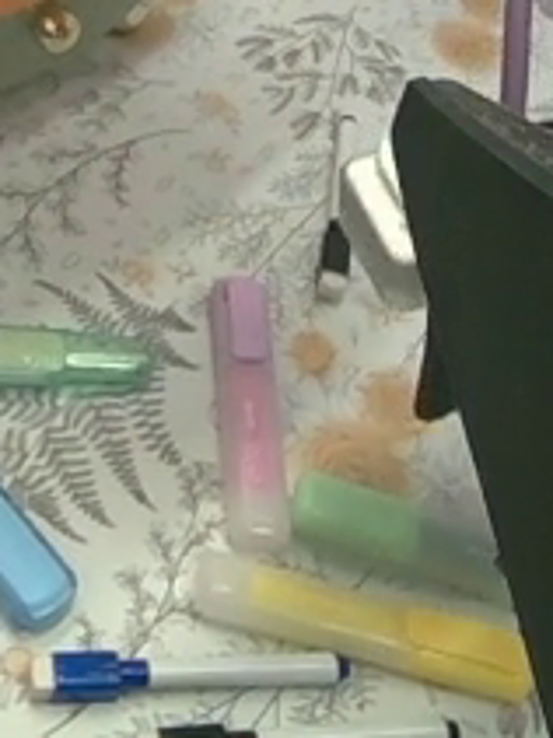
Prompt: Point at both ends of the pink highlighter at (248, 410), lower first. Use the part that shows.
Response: (261, 551) and (235, 277)

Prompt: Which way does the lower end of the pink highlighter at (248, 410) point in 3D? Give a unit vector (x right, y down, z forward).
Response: [0.08, 0.89, -0.45]

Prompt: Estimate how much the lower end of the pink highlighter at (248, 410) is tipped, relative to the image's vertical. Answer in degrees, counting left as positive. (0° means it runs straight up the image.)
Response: -6

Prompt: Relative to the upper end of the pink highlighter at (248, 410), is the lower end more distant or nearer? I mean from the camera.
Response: Nearer

